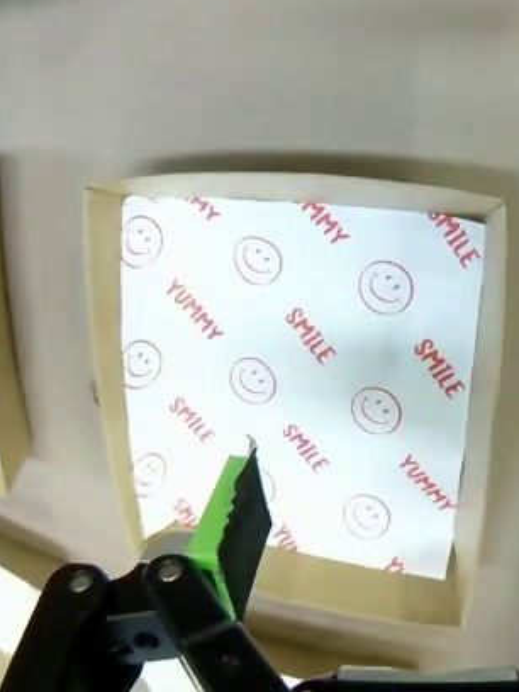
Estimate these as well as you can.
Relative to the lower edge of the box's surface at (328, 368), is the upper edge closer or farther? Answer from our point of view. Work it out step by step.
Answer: Normal (right, down, forward): [-0.42, 0.32, -0.85]
Result: Closer
